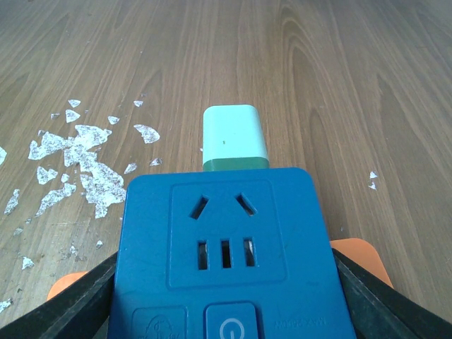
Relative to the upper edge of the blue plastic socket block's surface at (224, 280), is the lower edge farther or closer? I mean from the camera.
closer
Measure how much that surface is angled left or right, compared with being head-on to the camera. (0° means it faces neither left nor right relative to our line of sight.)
right by 1°
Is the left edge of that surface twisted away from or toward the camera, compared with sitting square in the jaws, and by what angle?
toward the camera by 2°
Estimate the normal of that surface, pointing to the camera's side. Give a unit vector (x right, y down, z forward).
[0.02, -0.56, -0.83]
